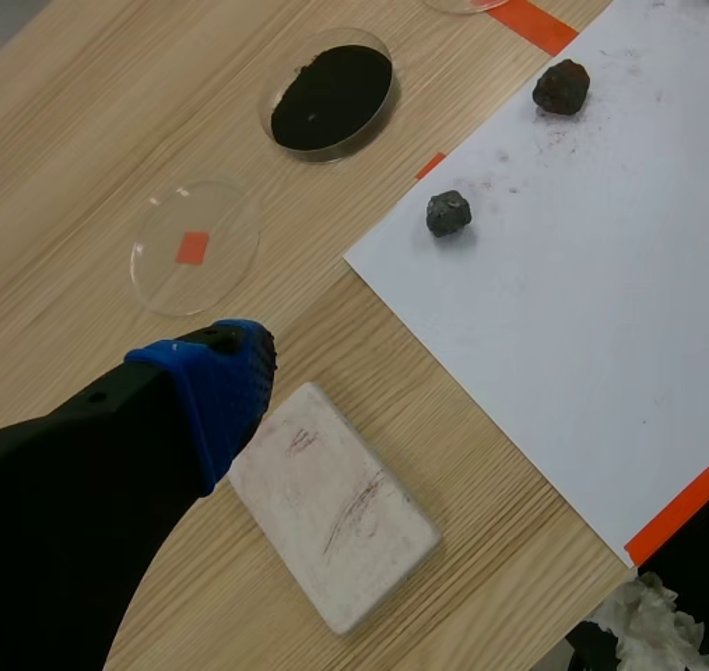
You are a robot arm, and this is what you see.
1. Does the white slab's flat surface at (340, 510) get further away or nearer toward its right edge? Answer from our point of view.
Nearer
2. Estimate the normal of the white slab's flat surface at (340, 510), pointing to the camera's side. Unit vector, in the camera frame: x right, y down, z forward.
[-0.41, -0.31, -0.86]
